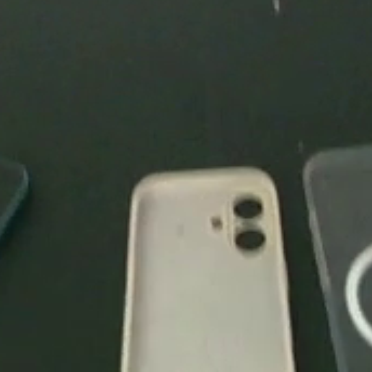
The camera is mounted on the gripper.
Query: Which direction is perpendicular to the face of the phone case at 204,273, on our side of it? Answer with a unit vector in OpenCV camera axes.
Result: (-0.12, -0.56, -0.82)
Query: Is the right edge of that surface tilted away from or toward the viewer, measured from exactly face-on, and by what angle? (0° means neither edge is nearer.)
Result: 7° toward the viewer
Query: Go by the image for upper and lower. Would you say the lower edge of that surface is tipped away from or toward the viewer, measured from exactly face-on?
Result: toward the viewer
